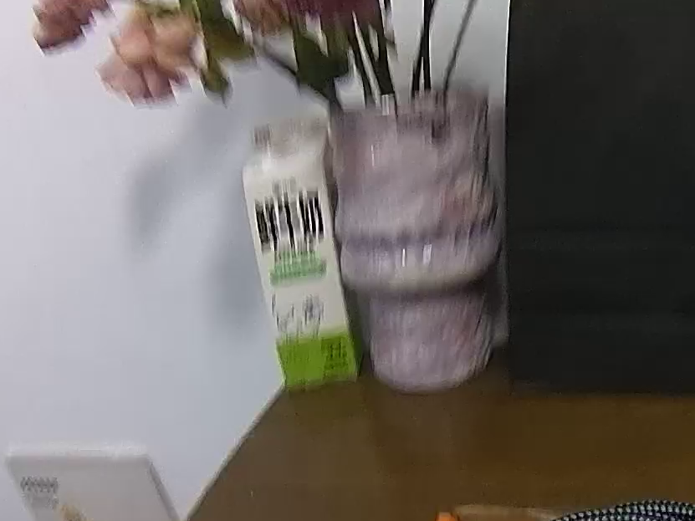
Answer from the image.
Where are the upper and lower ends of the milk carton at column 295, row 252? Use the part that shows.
column 280, row 116 and column 321, row 387
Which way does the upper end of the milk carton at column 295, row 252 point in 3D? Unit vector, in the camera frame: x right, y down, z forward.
[-0.17, -0.96, -0.21]
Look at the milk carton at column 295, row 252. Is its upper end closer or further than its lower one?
Closer
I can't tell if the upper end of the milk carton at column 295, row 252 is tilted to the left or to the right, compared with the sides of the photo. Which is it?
To the left
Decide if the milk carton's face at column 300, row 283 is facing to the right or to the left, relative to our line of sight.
To the left
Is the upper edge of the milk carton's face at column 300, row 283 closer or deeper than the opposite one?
Closer
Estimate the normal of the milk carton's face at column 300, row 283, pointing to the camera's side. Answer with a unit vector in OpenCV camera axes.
[-0.15, 0.27, -0.95]
